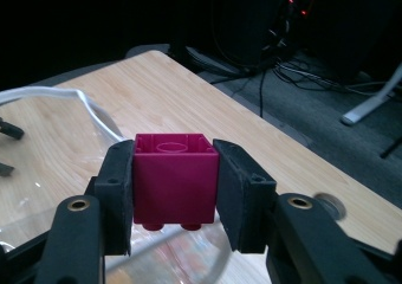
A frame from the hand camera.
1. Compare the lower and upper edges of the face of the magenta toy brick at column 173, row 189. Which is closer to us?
upper
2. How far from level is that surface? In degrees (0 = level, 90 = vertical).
55 deg
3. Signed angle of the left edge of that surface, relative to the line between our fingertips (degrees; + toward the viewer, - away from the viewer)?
-1
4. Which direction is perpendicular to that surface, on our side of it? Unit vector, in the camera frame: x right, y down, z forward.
[0.18, 0.22, -0.96]
